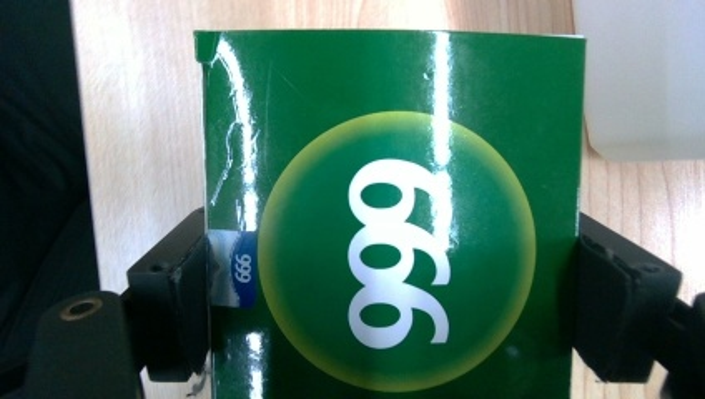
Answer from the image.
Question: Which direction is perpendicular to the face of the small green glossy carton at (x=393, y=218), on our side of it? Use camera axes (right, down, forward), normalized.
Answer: x=0.01, y=0.11, z=-0.99

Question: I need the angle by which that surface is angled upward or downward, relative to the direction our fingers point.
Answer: up by 12 degrees

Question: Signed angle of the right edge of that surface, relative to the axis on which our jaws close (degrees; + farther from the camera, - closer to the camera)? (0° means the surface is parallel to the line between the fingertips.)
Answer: 0

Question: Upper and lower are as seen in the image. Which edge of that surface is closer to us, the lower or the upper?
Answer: upper

